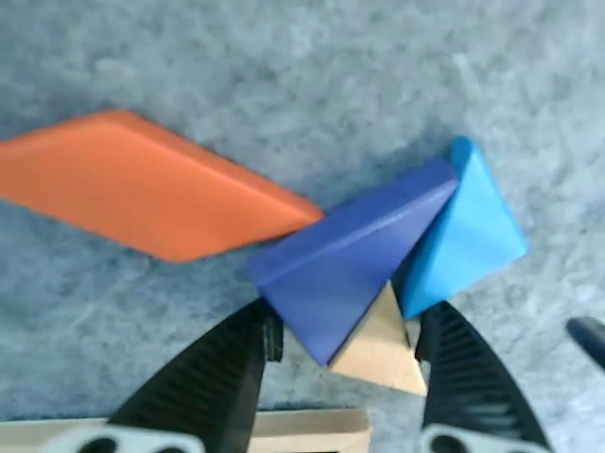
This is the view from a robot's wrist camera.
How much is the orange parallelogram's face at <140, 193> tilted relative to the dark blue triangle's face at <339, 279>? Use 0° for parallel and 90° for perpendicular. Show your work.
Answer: Normal (right, down, forward): (0.06, 0.51, -0.86)
Other normal: (0.27, 0.64, -0.72)
Result: 16°
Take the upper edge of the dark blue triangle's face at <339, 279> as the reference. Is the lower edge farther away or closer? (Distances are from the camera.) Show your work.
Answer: Normal (right, down, forward): (0.27, 0.64, -0.72)
Result: farther away
